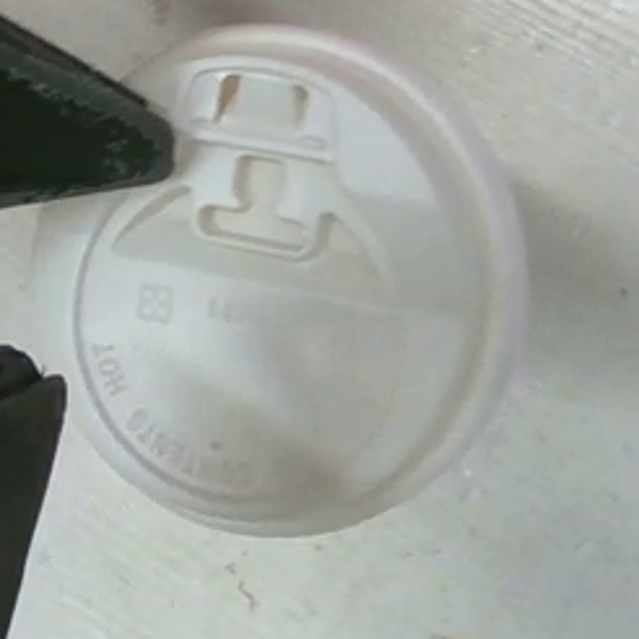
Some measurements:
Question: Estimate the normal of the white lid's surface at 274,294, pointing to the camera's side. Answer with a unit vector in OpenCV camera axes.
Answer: x=-0.30, y=0.21, z=-0.93

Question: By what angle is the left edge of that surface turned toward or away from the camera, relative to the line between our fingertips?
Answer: away from the camera by 14°

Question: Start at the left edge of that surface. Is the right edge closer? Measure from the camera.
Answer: yes

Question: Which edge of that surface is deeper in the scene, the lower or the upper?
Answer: the lower edge

